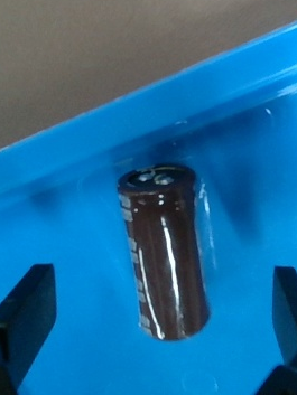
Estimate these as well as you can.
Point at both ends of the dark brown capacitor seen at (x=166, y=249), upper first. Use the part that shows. (x=155, y=165) and (x=177, y=340)
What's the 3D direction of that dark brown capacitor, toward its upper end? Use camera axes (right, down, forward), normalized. [-0.13, -0.92, -0.38]
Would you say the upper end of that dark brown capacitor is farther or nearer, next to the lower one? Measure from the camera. Nearer
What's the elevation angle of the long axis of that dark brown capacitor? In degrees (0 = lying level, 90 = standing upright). 2°
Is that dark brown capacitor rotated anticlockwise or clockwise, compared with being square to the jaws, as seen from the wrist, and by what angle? Anticlockwise by 5°
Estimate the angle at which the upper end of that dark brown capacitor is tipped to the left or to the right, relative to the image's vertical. To the left by 7°
